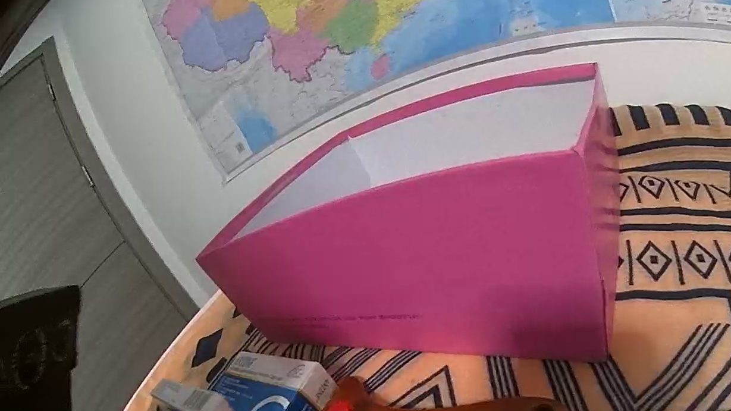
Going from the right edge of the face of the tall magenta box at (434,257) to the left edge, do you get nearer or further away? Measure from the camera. Further away.
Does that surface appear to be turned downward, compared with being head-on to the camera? Yes.
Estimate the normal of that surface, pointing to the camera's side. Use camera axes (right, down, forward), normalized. [-0.50, 0.52, -0.69]
